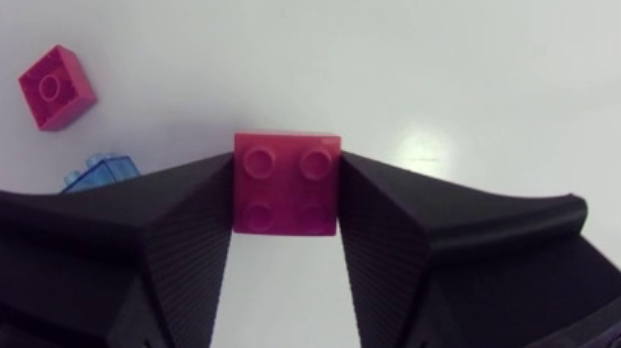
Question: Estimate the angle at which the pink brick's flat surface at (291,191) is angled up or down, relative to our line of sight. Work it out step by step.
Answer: Normal (right, down, forward): [0.04, 0.22, -0.97]
Result: down by 16°

